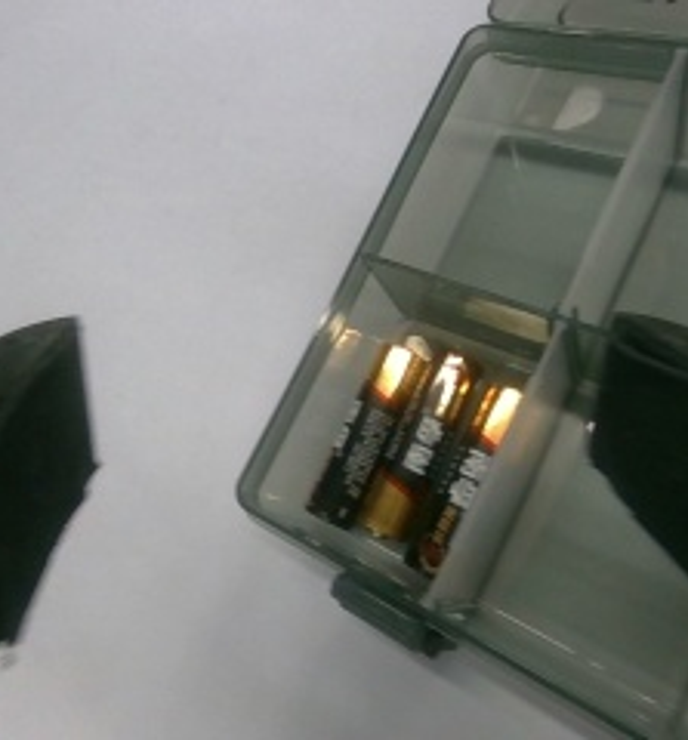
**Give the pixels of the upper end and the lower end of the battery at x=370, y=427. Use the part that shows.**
x=414, y=336 and x=325, y=520

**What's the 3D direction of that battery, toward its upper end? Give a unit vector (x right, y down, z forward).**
x=0.44, y=-0.89, z=0.11

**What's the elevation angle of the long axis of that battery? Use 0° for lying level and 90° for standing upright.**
2 deg

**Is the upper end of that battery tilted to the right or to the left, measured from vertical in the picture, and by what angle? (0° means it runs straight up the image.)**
right by 26 deg

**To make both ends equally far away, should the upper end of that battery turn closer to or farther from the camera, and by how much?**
turn it closer to the camera by 3 deg

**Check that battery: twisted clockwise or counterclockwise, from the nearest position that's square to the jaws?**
CW

